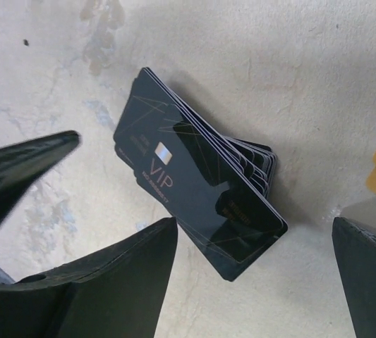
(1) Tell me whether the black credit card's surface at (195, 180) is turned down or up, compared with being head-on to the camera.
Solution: Down
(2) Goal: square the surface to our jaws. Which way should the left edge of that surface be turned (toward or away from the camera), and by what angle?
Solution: Turn it 31 degrees toward the camera
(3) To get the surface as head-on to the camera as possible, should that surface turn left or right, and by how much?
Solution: Turn it 43 degrees right
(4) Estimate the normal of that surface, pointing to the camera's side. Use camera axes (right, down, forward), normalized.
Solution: x=-0.68, y=0.18, z=-0.71
